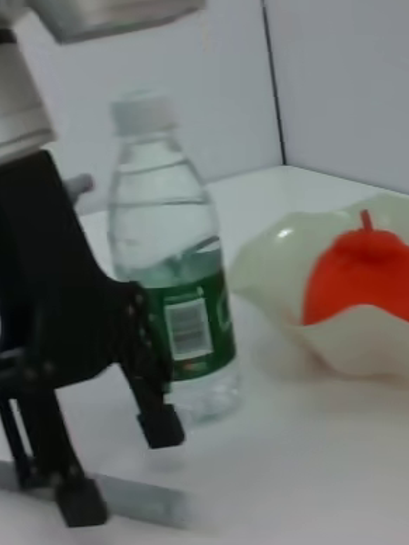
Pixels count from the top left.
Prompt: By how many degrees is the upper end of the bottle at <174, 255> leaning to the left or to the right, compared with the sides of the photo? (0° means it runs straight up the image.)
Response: 16 deg left

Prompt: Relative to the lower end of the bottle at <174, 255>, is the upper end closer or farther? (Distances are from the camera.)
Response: closer

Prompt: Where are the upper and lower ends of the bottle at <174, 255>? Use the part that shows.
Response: <129, 99> and <221, 415>

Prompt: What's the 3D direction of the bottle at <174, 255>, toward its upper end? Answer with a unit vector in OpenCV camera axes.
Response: [-0.27, -0.94, -0.20]

